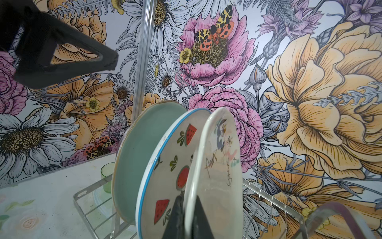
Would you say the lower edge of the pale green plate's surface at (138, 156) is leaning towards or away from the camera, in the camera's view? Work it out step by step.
Normal (right, down, forward): (0.87, 0.16, -0.48)
Result: Away
